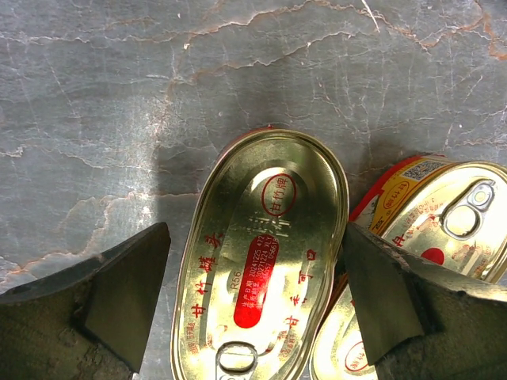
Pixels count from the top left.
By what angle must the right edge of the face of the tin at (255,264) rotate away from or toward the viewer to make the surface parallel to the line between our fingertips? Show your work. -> Normal (right, down, forward): x=0.09, y=0.25, z=-0.96
Line between the fingertips: x=1.00, y=-0.01, z=-0.01
Result: Turn it 6 deg toward the viewer
